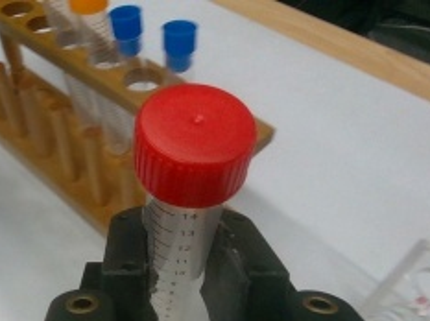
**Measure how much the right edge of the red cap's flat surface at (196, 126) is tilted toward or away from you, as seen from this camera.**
8° away

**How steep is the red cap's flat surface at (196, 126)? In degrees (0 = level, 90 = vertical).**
10°

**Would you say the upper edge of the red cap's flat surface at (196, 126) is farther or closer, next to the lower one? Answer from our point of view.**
Farther

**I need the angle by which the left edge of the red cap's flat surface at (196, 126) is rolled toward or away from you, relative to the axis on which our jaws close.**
1° away

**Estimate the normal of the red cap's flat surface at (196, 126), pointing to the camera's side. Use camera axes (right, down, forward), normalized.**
x=0.14, y=-0.59, z=-0.80

